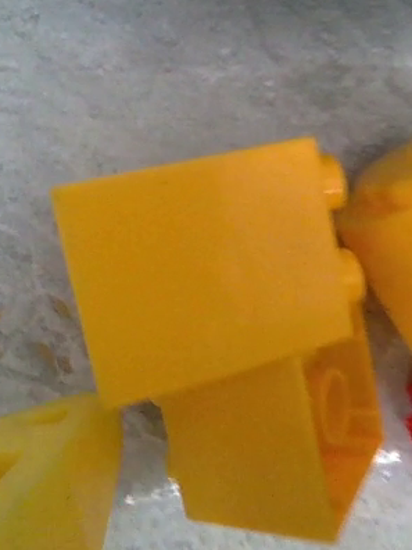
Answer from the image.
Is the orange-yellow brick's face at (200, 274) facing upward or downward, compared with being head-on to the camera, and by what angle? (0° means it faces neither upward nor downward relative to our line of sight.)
9° down
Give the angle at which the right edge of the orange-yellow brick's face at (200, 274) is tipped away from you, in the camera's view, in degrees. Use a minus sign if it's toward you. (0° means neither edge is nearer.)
7
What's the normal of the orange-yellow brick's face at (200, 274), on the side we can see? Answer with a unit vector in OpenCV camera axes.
[0.14, 0.15, -0.98]
